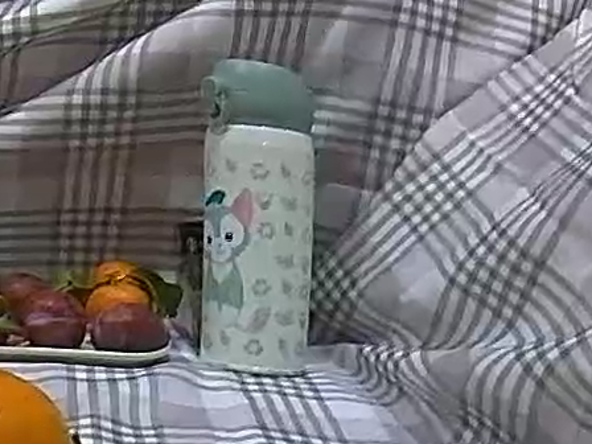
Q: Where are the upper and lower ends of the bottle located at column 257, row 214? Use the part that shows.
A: column 261, row 61 and column 247, row 370
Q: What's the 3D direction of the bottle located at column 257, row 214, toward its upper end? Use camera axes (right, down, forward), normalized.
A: [0.10, -0.99, 0.04]
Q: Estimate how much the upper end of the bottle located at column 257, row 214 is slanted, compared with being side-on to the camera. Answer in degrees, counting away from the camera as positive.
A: 2
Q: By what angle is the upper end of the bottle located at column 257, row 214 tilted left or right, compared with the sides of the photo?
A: 3° right.
